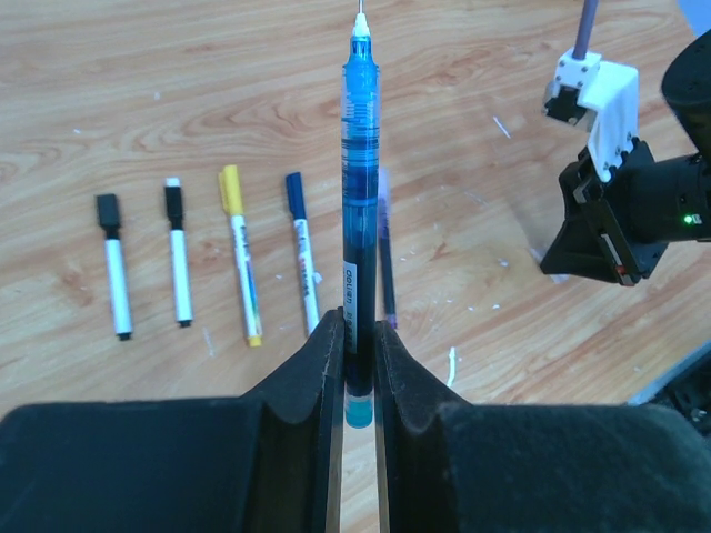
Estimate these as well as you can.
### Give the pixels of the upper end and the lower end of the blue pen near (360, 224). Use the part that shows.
(363, 1) and (358, 426)

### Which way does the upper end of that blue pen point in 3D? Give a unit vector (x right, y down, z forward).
[0.01, -0.93, -0.37]

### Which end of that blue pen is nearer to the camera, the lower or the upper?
upper

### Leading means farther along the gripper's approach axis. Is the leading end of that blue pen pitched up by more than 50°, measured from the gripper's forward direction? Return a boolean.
true

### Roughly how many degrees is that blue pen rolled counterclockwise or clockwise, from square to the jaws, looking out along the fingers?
0°

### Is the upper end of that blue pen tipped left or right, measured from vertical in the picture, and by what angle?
1° right

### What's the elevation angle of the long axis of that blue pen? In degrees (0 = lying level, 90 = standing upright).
34°

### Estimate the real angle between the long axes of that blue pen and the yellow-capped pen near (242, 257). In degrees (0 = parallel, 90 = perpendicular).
35°

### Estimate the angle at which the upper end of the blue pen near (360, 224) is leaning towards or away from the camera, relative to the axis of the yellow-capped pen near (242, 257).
32° towards

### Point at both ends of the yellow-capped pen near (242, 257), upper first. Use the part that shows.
(228, 165) and (257, 346)

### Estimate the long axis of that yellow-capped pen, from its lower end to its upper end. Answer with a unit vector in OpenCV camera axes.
[-0.21, -0.96, 0.19]

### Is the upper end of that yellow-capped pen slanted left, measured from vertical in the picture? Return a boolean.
true

